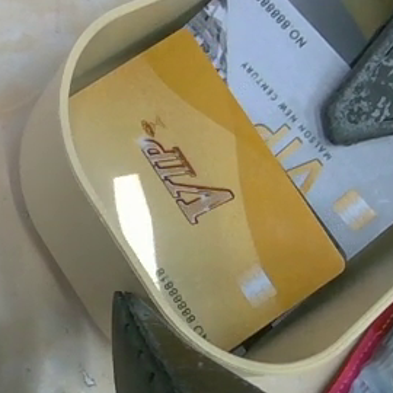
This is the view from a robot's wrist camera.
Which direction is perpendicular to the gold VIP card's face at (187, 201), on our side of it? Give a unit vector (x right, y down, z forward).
[0.52, -0.31, -0.79]
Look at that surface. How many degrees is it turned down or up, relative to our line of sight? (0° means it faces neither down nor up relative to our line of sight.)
21 degrees up.
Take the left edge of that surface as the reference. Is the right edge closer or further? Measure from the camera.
Further.
